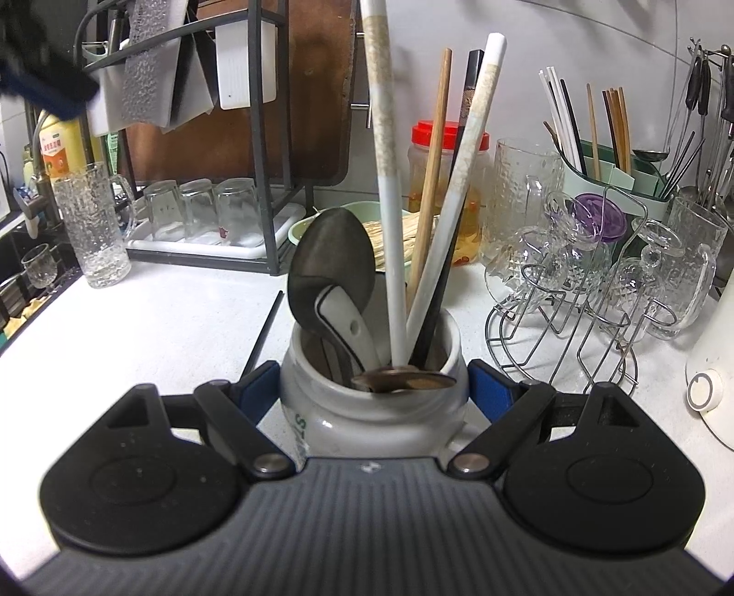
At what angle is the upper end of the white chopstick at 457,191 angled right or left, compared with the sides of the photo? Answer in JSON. {"direction": "right", "degrees": 16}
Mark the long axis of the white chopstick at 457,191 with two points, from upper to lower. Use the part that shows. 496,32 and 406,351
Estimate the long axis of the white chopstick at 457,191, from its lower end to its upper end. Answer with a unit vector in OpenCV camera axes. (0.26, -0.93, -0.27)
